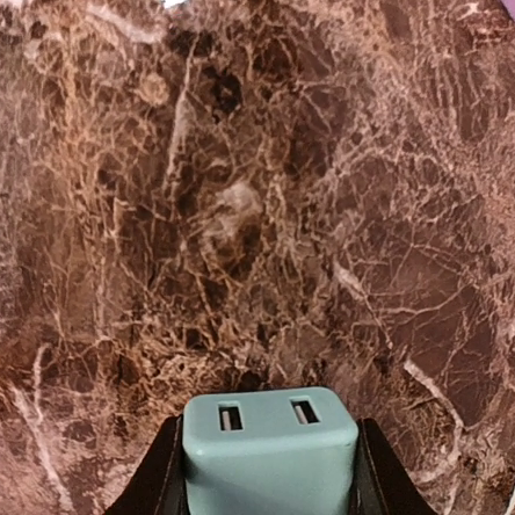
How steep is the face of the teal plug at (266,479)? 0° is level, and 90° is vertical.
5°
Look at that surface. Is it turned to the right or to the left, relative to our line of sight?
To the right
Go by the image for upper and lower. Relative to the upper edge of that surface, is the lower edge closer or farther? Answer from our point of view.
Farther
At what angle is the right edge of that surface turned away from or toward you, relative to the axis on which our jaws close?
8° away from me
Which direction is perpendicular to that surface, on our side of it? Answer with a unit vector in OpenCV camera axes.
[0.09, 0.07, -0.99]
